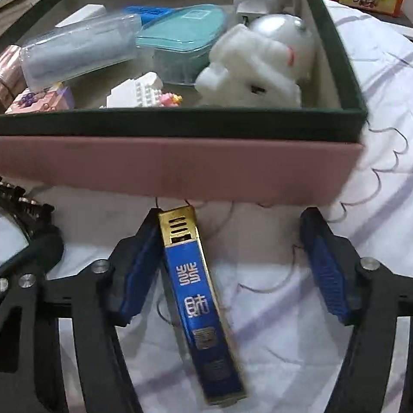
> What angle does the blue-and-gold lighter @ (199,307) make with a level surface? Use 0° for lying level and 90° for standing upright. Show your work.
Ends: upper (175,208); lower (230,401)
Axis, lower to upper (right, down, forward): x=-0.23, y=-0.87, z=0.44
Up: x=-0.16, y=-0.40, z=-0.90
Result: 1 deg
